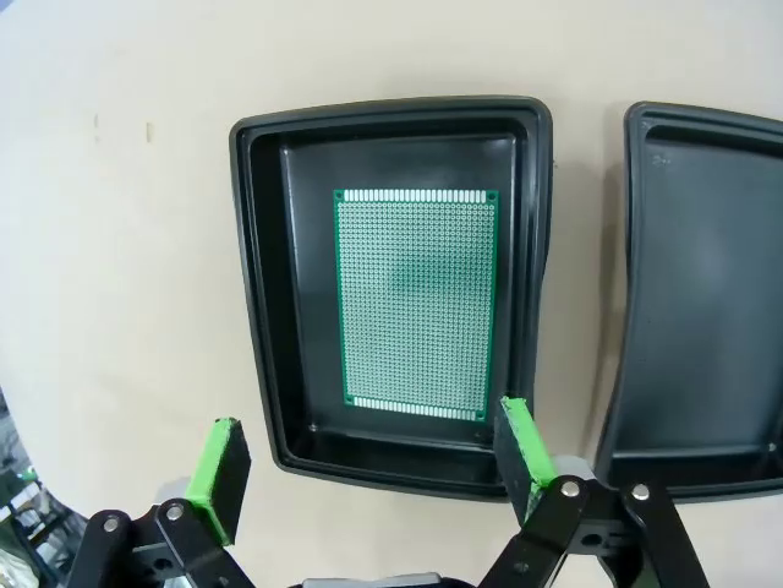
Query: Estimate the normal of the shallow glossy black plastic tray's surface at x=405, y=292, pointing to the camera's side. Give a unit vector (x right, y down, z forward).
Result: x=-0.25, y=0.28, z=-0.93
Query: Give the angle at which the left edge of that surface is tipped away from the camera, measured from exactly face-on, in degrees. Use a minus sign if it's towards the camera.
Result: 13
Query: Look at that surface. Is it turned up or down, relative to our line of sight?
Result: down
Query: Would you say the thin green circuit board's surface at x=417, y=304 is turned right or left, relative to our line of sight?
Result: left
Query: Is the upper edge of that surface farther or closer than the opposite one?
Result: closer
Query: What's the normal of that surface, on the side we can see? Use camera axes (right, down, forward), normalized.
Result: x=-0.26, y=0.28, z=-0.92
